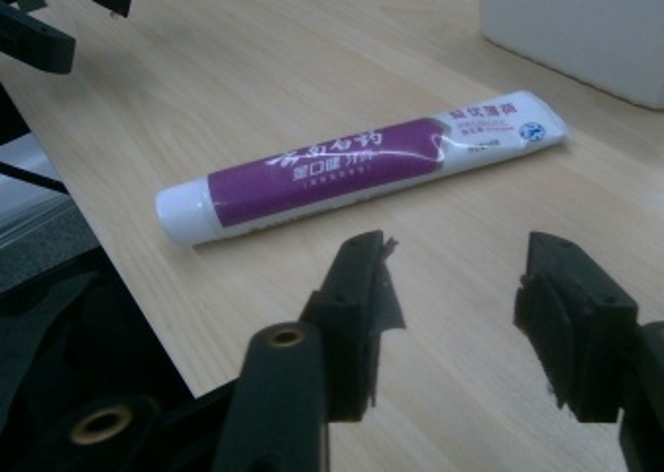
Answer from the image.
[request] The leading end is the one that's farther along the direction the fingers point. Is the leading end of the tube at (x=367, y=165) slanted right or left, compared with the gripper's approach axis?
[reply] right
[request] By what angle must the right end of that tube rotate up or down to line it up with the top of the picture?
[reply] turn it down by 16 degrees
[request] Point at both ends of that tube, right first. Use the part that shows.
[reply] (x=562, y=111) and (x=160, y=222)
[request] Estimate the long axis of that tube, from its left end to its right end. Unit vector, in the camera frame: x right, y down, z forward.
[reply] (0.95, -0.30, 0.02)
